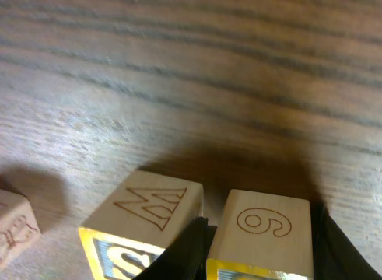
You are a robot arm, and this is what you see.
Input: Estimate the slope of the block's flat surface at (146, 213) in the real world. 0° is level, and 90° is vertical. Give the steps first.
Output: Normal (right, down, forward): x=-0.02, y=-0.83, z=-0.56
Up: x=-0.36, y=0.48, z=-0.80
Result: 87 degrees
